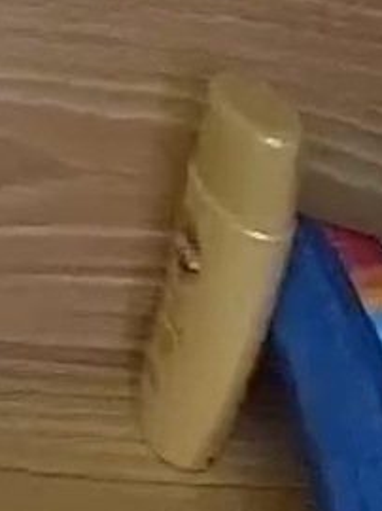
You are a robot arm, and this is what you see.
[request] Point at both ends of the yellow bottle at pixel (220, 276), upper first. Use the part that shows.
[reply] (249, 79) and (174, 469)
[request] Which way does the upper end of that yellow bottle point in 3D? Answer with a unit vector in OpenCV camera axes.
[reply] [0.19, -0.86, -0.47]
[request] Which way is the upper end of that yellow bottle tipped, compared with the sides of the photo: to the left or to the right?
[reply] Right
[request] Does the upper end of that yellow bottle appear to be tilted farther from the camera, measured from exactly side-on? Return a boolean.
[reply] False
